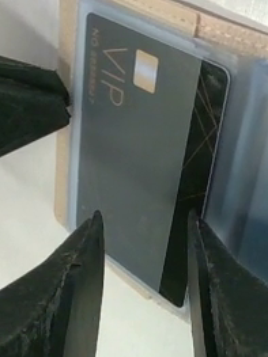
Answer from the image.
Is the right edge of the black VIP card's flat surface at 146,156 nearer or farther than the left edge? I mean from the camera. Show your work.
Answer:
Normal (right, down, forward): [-0.71, 0.31, -0.62]
Result: nearer
